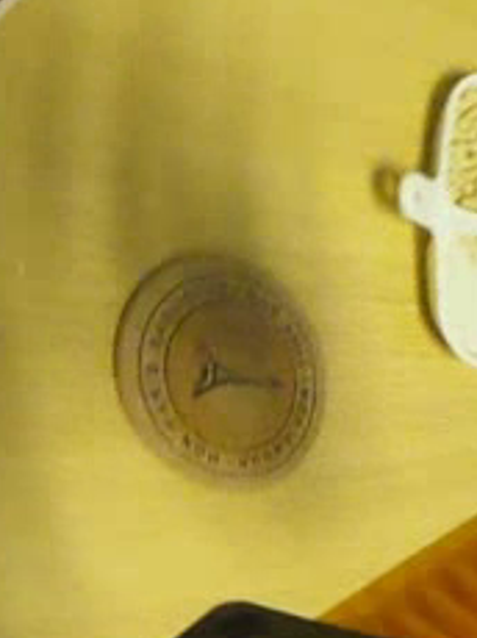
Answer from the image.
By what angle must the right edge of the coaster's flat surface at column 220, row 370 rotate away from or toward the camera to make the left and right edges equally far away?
Turn it 34 degrees toward the camera
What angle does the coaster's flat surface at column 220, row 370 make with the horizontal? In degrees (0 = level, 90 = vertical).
1 degree
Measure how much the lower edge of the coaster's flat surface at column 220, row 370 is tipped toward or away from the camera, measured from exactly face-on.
1 degree toward the camera
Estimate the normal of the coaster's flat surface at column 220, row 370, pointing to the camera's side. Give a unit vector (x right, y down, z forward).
x=0.58, y=-0.05, z=-0.81
